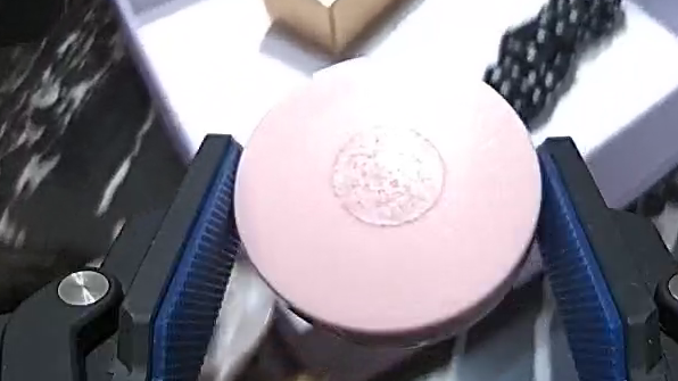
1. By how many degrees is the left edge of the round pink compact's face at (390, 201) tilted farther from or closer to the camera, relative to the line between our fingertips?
6 degrees farther.
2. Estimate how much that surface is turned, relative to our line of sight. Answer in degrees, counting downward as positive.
-19
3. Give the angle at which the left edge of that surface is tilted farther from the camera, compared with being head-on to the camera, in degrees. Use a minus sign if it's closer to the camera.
6
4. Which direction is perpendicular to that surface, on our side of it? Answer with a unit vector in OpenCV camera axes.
(-0.16, -0.35, -0.92)
